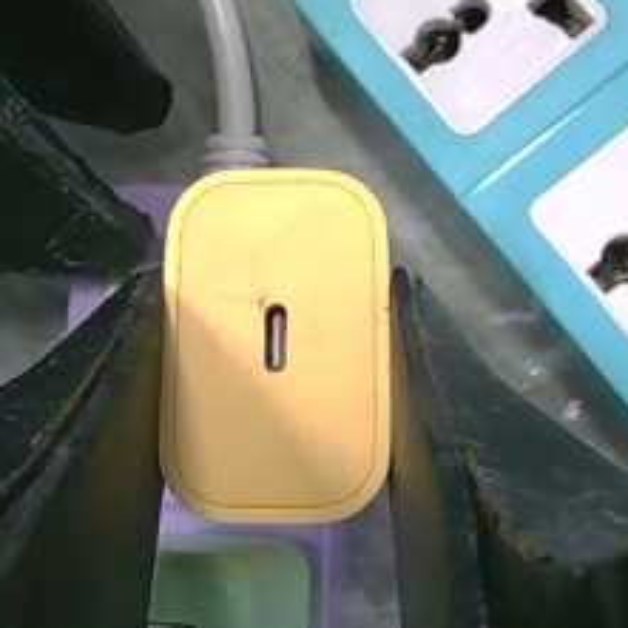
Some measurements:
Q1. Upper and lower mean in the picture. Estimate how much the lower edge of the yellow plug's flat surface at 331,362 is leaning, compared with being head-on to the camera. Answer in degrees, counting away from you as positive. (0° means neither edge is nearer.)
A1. -8

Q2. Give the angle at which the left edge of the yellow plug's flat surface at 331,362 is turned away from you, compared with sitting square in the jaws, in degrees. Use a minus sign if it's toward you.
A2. 2

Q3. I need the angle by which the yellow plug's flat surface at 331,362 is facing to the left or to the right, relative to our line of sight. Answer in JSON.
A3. {"direction": "left", "degrees": 2}

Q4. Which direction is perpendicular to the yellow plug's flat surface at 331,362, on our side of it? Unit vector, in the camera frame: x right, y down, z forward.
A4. [-0.04, -0.17, -0.98]

